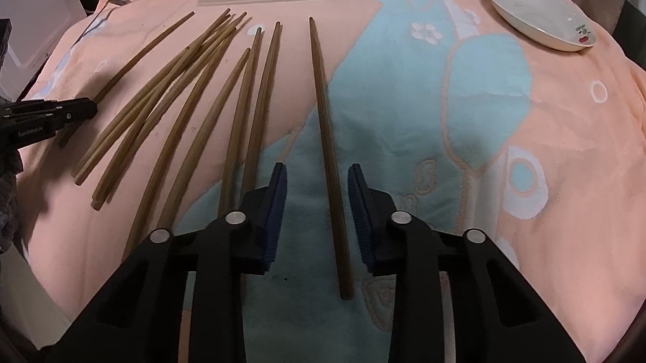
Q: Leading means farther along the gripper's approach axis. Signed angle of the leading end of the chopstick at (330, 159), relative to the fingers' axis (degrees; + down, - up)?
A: -34
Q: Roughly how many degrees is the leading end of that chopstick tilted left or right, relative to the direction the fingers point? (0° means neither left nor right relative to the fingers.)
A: 6° left
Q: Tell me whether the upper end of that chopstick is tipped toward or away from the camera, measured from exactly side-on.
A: Away
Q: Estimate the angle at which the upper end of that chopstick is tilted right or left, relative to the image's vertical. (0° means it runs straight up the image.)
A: 7° left
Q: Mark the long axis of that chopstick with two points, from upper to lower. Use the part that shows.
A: (310, 17) and (347, 299)
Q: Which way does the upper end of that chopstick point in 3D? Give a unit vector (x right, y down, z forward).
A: x=-0.10, y=-0.91, z=0.41
